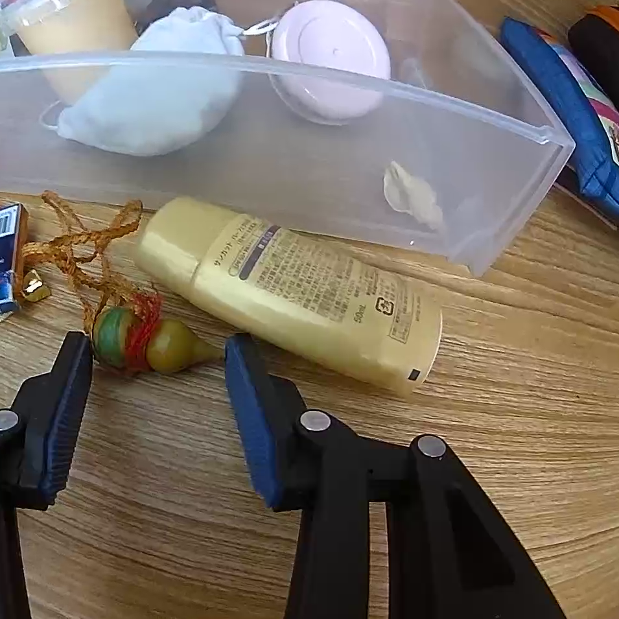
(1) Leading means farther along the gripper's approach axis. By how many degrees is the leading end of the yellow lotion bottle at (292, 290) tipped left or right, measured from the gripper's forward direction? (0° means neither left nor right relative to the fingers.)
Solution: 60° left.
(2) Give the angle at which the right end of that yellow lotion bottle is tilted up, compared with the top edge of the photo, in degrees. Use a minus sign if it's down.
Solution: -24
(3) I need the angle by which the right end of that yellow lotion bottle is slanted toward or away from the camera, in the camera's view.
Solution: 4° toward.
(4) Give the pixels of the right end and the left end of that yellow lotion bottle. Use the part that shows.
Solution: (436, 354) and (144, 226)
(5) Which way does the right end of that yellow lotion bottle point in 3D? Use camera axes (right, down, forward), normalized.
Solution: (0.91, 0.41, 0.00)
